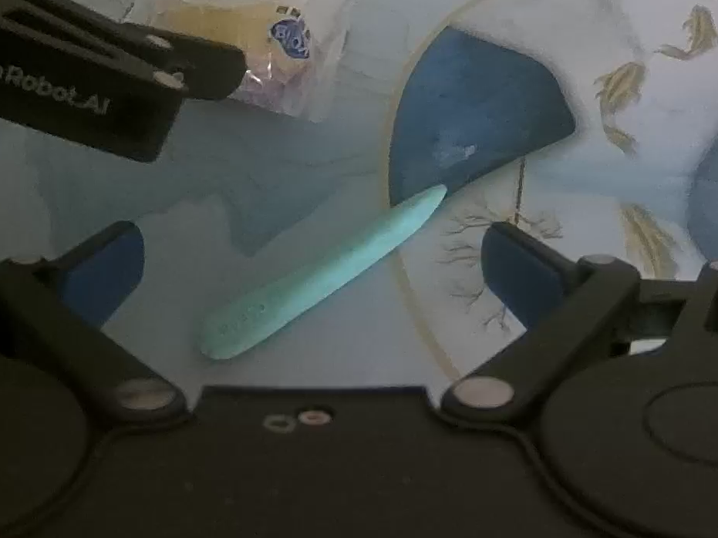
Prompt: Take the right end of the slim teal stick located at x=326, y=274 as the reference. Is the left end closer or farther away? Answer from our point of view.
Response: Closer

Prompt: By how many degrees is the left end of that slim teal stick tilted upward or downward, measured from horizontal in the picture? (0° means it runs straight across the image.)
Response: 33 deg down

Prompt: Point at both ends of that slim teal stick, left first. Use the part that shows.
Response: x=201, y=350 and x=448, y=191

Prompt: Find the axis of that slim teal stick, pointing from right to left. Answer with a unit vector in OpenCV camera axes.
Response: (-0.81, 0.55, -0.21)

